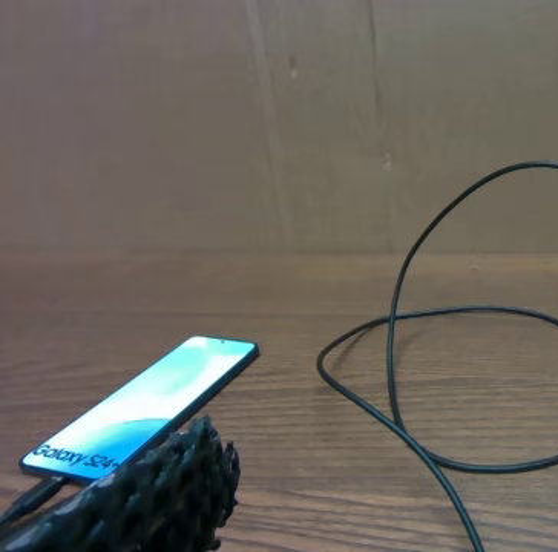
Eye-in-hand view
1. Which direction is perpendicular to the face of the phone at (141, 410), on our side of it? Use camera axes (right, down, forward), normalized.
(-0.21, -0.90, -0.39)
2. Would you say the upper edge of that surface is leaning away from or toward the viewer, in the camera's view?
Away
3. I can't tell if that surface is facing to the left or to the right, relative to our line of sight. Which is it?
Left
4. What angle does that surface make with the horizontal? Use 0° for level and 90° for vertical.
1°
